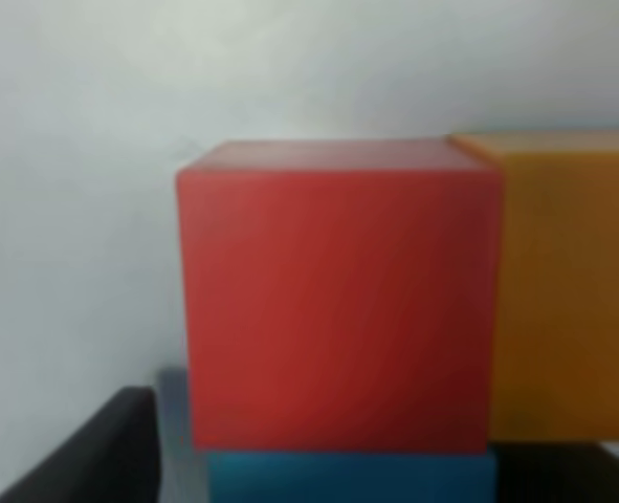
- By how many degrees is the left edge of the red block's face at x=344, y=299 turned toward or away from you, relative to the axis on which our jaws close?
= 3 degrees away
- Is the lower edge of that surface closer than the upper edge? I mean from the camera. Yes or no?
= no
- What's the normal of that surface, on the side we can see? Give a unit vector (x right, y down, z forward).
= (-0.01, 0.28, -0.96)
